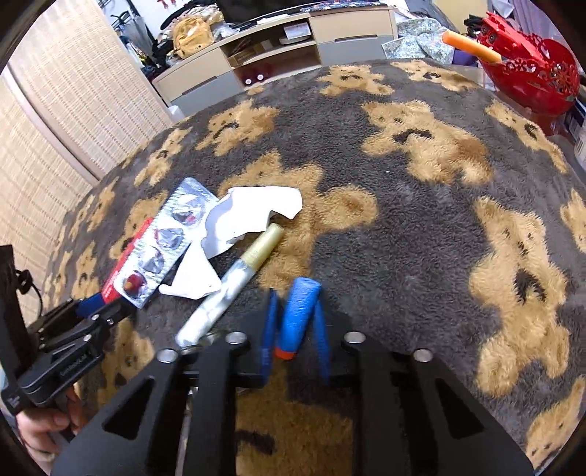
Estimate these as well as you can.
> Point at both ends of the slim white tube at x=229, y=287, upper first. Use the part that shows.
x=281, y=227 and x=180, y=347
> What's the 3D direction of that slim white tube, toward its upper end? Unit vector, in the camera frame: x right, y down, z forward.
x=0.63, y=-0.74, z=0.23
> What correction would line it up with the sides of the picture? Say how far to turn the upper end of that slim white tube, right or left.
turn it 40° left
